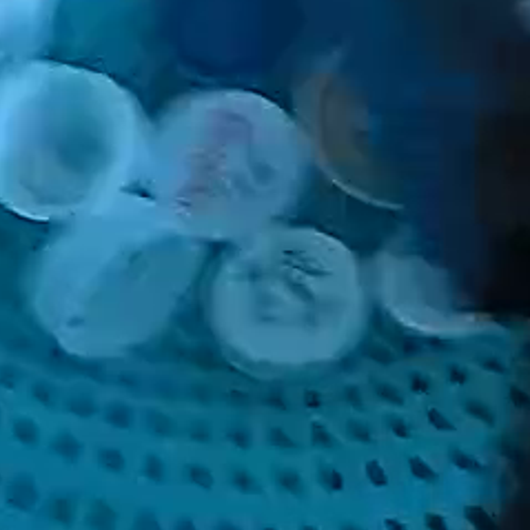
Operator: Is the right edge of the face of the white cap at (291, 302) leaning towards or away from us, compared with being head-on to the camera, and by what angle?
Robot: away by 6°
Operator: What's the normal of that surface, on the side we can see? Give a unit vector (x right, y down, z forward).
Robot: [0.09, -0.02, -1.00]
